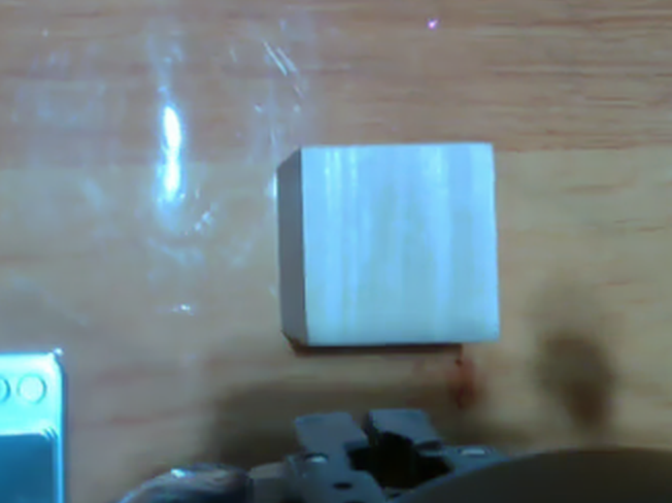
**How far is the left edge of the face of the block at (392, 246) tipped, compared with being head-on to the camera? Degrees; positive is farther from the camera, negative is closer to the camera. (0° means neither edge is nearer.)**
-13

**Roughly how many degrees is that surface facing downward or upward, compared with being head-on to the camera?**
2 deg up

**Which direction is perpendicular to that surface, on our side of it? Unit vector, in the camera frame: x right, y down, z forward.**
x=0.17, y=-0.02, z=-0.99

